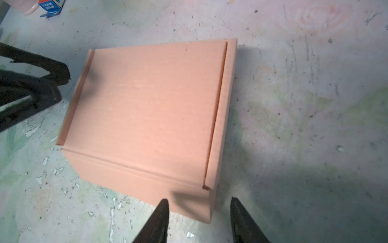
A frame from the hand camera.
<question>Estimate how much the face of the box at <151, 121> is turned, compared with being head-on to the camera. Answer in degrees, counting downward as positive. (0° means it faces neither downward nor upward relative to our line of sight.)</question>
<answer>-19</answer>
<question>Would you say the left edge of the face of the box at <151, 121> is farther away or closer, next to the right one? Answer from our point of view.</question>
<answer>Farther away.</answer>
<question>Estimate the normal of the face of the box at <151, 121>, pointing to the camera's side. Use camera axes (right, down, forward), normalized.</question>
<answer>x=-0.31, y=-0.27, z=-0.91</answer>
